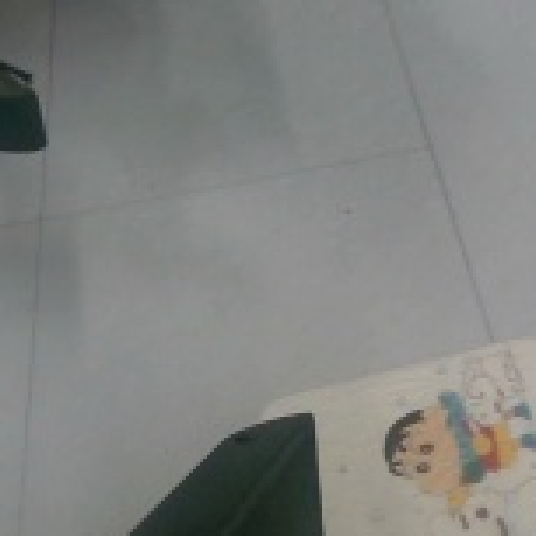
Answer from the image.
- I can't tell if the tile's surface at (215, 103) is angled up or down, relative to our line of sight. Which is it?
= up
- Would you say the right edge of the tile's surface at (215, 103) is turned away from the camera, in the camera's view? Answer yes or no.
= no
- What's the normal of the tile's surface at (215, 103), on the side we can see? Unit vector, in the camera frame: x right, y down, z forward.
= (-0.25, -0.65, -0.72)
